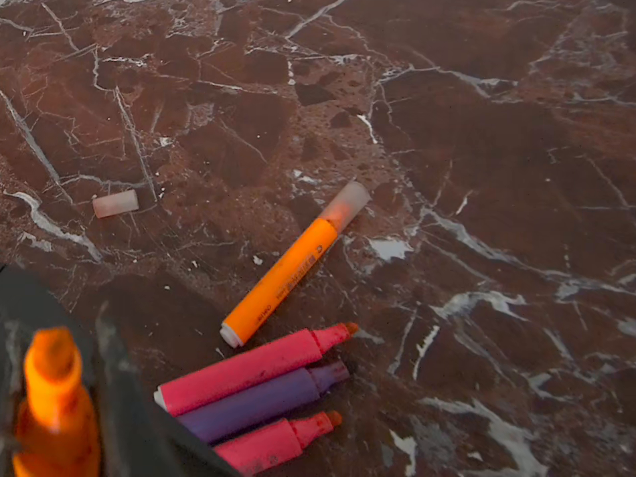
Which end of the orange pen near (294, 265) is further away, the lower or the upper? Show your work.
Ends: upper (362, 186); lower (227, 342)
Axis, lower to upper (right, down, forward): [0.60, -0.70, 0.39]
Result: Upper.
